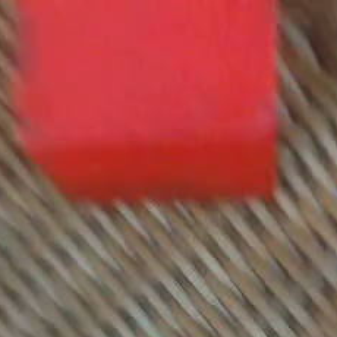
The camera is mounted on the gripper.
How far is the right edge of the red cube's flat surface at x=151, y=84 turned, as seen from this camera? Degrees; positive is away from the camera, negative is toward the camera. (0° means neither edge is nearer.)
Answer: -10
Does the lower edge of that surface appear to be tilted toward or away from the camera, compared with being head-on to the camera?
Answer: Toward the camera.
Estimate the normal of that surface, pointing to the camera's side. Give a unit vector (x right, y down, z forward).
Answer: x=-0.14, y=-0.22, z=-0.97
